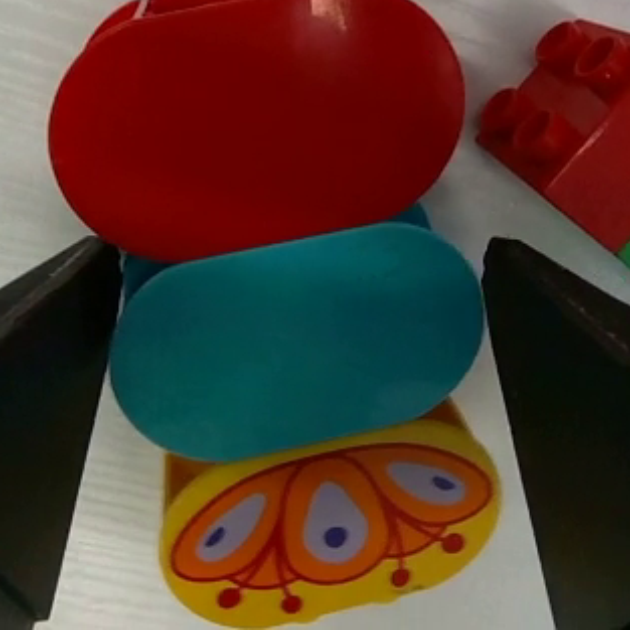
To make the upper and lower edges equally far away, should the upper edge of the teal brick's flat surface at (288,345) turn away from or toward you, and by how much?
Turn it away from me by 30°.
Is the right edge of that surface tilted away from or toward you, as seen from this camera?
Away.
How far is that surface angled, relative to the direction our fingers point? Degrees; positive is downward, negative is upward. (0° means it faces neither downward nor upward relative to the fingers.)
-33
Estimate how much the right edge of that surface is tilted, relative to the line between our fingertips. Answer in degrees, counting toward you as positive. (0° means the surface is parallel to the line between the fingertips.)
-9
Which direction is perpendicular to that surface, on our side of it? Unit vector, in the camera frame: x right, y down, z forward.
(0.16, 0.46, -0.87)
